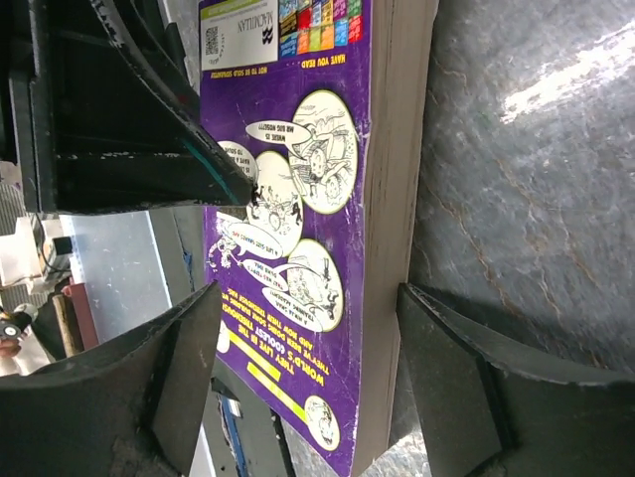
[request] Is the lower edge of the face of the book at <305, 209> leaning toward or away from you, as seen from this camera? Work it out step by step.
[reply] Normal (right, down, forward): (-0.77, 0.15, -0.63)
Result: Away from me
